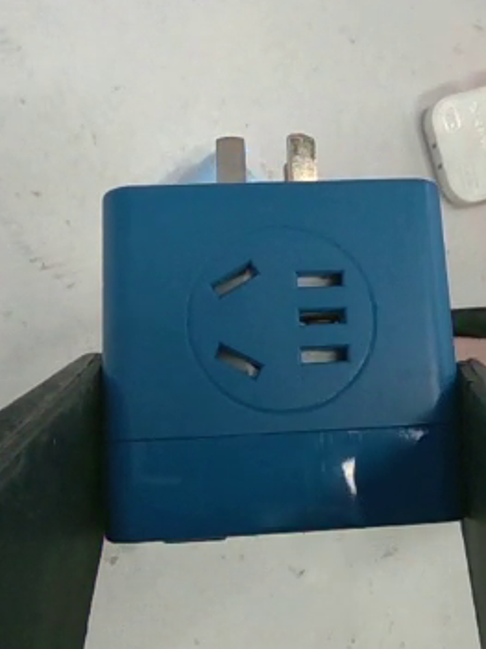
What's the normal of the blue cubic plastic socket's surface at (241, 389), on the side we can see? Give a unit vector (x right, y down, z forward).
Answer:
(0.00, -0.14, -0.99)
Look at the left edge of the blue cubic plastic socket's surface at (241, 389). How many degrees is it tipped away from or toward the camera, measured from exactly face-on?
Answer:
0 deg
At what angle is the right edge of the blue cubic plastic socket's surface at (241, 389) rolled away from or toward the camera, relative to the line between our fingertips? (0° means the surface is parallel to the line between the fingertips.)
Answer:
Away by 5 deg
